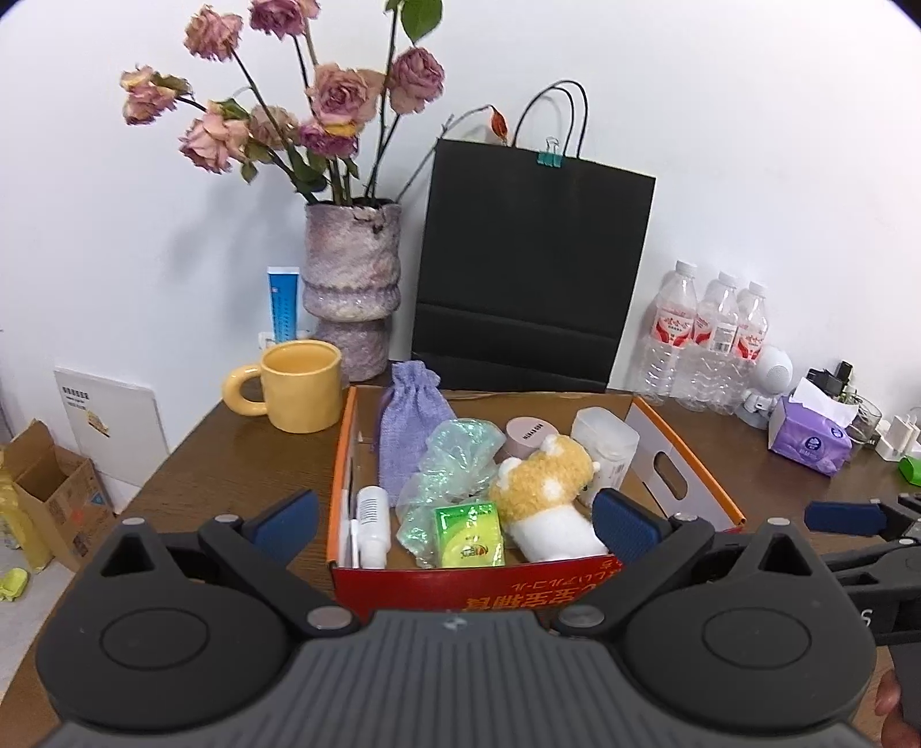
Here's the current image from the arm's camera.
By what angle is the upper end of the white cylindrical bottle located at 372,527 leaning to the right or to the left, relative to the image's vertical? Left by 1°.
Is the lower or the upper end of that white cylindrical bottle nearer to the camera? Lower.
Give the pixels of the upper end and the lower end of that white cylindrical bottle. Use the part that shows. 371,485 and 373,569
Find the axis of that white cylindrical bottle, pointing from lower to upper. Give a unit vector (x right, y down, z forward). [-0.15, -0.60, 0.79]
